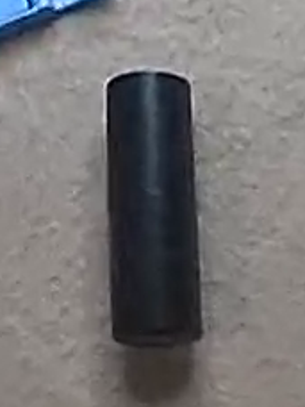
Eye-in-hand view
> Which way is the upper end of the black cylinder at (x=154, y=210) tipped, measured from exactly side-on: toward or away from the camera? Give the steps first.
Ends: upper (x=151, y=72); lower (x=158, y=347)
Axis, lower to upper (right, down, forward): (-0.01, -0.97, 0.25)
Result: away
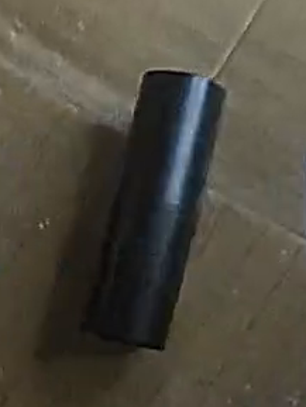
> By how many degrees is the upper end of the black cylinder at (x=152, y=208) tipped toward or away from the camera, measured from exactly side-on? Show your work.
Ends: upper (x=183, y=71); lower (x=120, y=344)
Axis, lower to upper (right, down, forward): (0.22, -0.98, 0.02)
Result: 1 deg away
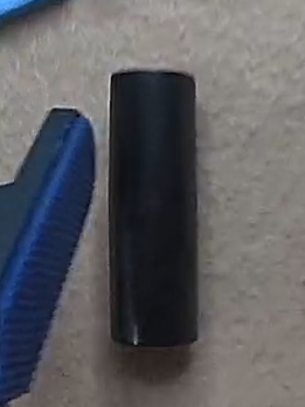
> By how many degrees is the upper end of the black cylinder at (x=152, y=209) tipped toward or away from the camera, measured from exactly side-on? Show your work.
Ends: upper (x=149, y=70); lower (x=158, y=347)
Axis, lower to upper (right, down, forward): (-0.02, -1.00, -0.01)
Result: 1 deg toward
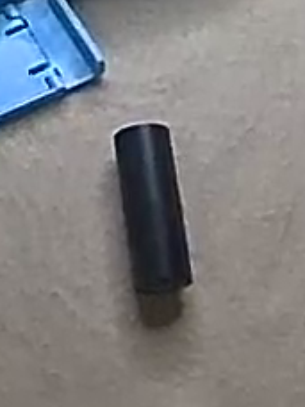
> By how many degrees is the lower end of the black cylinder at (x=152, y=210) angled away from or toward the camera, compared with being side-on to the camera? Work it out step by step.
Ends: lower (x=166, y=296); upper (x=138, y=124)
Axis, upper to lower (right, down, forward): (0.16, 0.95, -0.28)
Result: 16 deg toward
